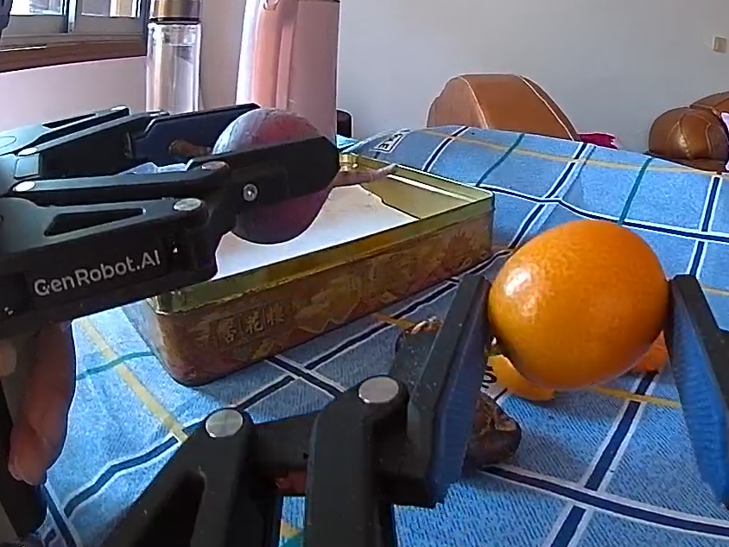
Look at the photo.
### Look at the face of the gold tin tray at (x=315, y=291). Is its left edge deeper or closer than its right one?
Closer.

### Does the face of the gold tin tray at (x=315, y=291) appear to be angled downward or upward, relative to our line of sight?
Down.

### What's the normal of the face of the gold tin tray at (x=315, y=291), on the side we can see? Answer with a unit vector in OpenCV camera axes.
x=0.67, y=0.28, z=-0.69

